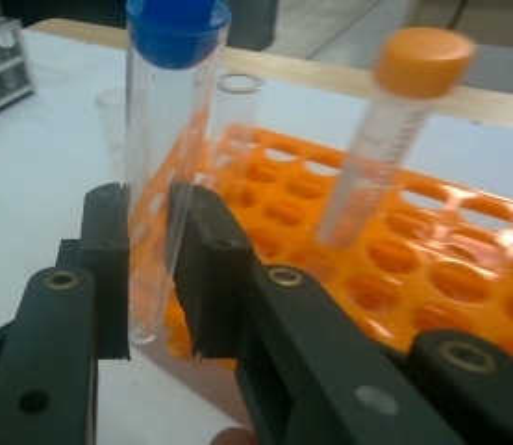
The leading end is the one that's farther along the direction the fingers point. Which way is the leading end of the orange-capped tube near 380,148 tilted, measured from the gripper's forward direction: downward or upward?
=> down
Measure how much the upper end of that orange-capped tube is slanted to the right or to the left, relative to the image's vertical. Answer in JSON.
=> {"direction": "right", "degrees": 26}
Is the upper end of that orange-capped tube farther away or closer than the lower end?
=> closer
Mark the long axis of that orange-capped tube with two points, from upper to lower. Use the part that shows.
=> 440,29 and 331,248
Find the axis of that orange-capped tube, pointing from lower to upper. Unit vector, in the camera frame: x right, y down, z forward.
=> [0.13, -0.62, -0.78]
